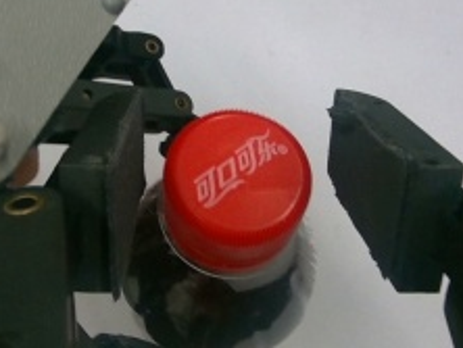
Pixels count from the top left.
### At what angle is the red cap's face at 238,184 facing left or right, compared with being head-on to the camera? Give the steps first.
Normal (right, down, forward): x=0.07, y=-0.30, z=-0.95
Result: 5° right.

